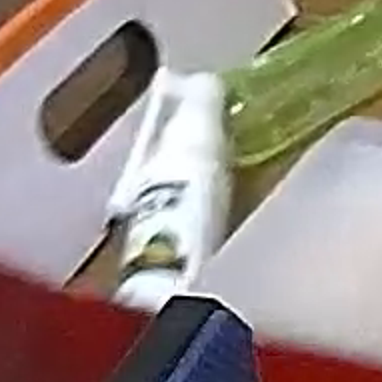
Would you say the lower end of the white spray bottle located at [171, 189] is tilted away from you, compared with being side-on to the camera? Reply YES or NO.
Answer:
NO
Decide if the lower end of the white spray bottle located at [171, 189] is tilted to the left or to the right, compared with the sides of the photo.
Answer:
to the left
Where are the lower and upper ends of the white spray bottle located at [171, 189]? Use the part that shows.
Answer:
[150, 311] and [196, 68]
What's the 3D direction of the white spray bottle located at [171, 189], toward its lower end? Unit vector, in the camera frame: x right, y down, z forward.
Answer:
(-0.13, 0.70, -0.71)
